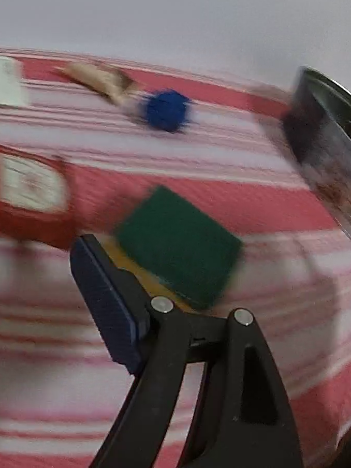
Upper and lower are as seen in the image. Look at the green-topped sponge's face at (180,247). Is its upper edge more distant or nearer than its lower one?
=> More distant.
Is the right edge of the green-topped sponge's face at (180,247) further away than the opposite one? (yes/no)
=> Yes.
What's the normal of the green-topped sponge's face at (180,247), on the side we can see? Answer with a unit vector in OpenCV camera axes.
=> x=0.43, y=-0.56, z=-0.71
